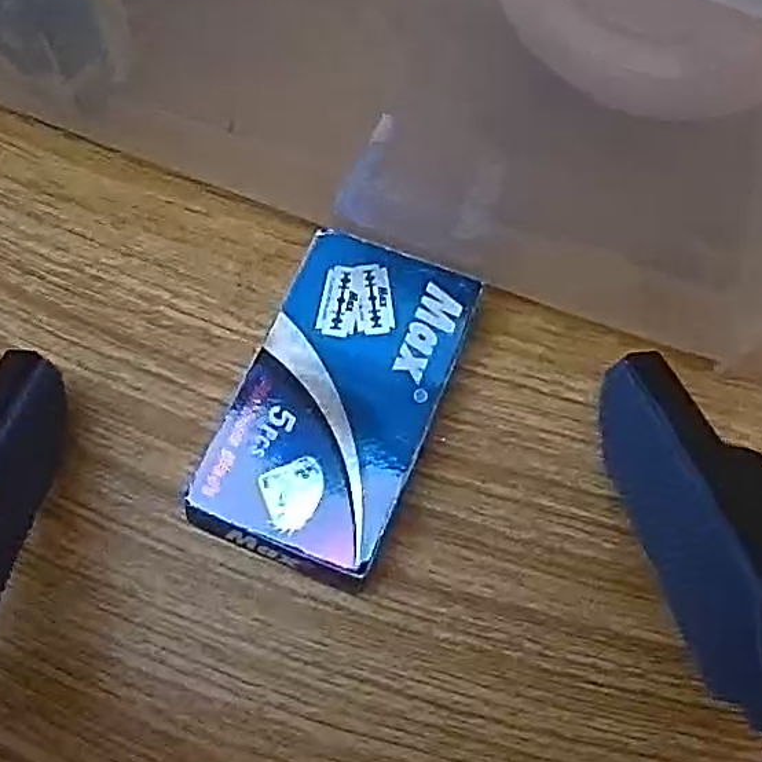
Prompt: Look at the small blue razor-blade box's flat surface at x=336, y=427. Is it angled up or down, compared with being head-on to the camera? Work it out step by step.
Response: Normal (right, down, forward): [0.04, -0.33, -0.94]
Result: up

